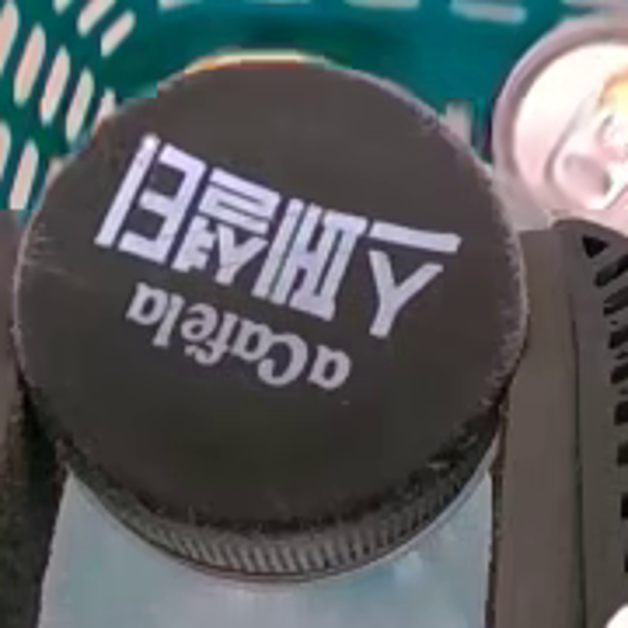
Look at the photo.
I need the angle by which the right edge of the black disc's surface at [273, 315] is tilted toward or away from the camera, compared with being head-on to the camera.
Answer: 5 degrees toward the camera
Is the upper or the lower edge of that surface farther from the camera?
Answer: the upper edge
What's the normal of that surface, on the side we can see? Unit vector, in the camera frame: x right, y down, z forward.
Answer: x=-0.06, y=-0.32, z=-0.95
